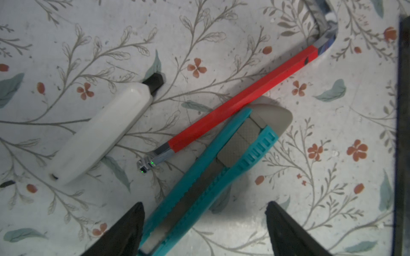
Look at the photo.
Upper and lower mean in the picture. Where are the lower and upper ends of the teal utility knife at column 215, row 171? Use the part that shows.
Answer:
column 138, row 255 and column 279, row 102
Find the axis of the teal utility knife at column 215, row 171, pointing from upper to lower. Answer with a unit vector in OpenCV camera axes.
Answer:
[-0.69, 0.72, 0.04]
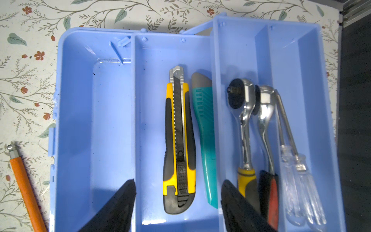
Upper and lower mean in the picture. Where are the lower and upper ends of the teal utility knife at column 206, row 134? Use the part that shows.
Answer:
column 213, row 208 and column 200, row 71
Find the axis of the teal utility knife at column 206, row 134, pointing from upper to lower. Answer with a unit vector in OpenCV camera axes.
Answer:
[0.10, 0.99, 0.01]
